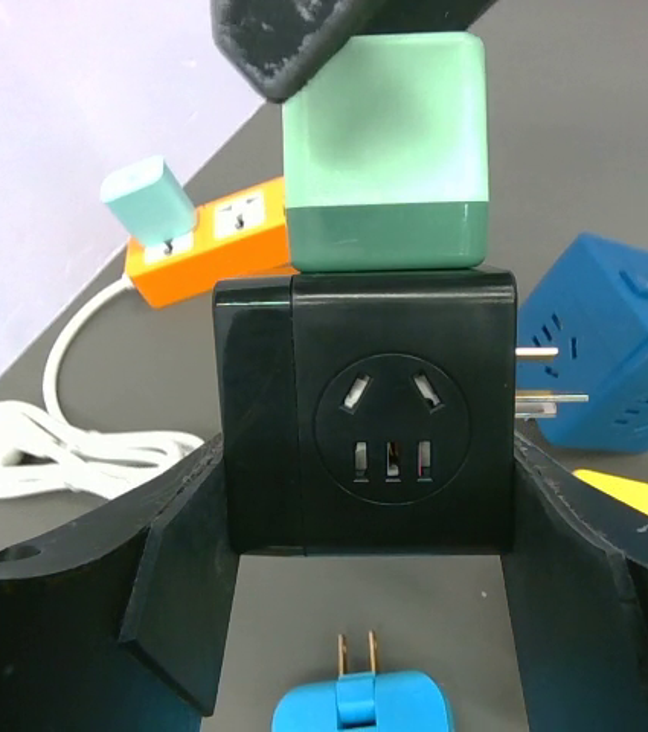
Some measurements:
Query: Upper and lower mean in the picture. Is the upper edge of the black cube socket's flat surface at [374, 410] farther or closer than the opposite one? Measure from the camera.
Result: Closer.
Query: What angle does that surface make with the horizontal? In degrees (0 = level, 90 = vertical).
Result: 45 deg.
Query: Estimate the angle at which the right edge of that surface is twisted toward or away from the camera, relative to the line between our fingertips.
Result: 1 deg toward.
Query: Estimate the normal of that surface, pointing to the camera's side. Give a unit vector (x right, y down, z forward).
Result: x=-0.10, y=0.14, z=-0.99
